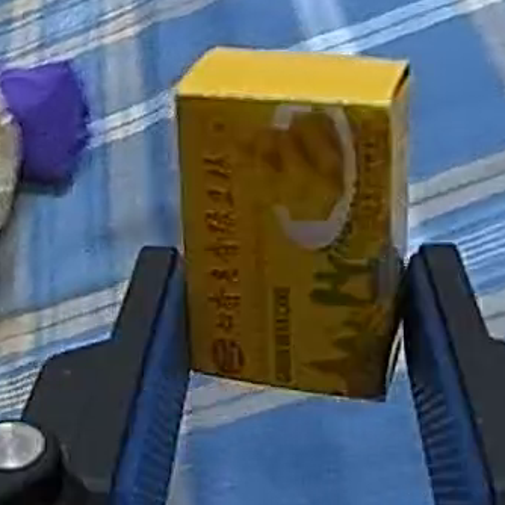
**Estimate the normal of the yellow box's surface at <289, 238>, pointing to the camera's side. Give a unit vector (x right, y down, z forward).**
[-0.25, 0.42, -0.87]

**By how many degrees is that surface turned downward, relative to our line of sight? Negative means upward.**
24

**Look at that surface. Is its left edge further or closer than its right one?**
Further.

